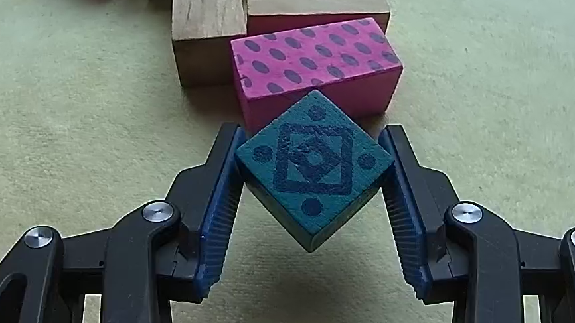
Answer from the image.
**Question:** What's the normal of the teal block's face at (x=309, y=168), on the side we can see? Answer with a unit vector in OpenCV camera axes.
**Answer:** x=0.03, y=-0.35, z=-0.94

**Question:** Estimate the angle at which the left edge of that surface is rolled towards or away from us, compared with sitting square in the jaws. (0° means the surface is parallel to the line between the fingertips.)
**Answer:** Towards us by 3 degrees.

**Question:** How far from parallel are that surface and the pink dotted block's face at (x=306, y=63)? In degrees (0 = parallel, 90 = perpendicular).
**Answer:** 6 degrees.

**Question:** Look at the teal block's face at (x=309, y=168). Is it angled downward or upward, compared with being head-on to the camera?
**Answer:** Upward.

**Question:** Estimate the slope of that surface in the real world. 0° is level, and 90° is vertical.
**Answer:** 6 degrees.

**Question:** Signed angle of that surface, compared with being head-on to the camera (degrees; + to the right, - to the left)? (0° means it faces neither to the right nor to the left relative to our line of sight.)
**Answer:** 4

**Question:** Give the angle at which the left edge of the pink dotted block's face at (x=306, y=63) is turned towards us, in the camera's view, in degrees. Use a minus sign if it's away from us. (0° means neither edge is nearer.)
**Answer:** 6

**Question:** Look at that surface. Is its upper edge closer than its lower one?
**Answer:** No.

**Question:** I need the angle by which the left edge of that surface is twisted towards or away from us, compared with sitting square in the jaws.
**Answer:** Towards us by 4 degrees.

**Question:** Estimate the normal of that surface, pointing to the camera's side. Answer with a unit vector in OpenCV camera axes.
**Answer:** x=0.04, y=-0.44, z=-0.90

